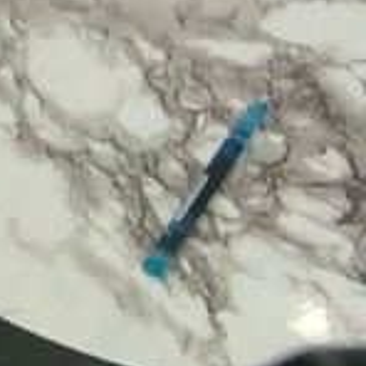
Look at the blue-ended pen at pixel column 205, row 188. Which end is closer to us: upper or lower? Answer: the lower end
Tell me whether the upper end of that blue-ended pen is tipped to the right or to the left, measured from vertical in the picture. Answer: to the right
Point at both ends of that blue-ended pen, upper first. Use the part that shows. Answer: column 265, row 99 and column 148, row 273
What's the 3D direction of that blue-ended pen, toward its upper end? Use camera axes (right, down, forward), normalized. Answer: x=0.44, y=-0.73, z=0.52
